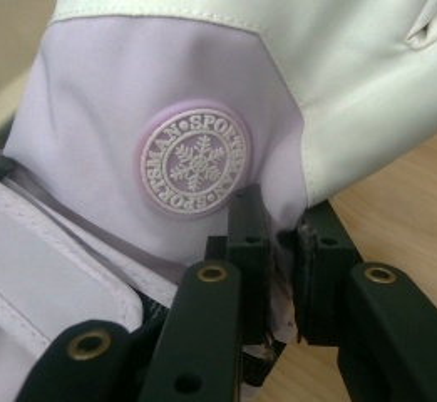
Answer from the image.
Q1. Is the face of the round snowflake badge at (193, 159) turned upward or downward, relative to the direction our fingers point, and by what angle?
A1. 12° downward.

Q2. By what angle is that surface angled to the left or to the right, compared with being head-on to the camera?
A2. 7° to the right.

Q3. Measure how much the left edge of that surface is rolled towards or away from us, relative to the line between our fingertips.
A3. 12° towards us.

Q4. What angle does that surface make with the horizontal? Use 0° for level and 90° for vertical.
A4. 62°.

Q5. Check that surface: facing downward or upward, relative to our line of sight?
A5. Downward.

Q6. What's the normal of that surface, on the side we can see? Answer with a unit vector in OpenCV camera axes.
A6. [0.17, 0.48, -0.86]

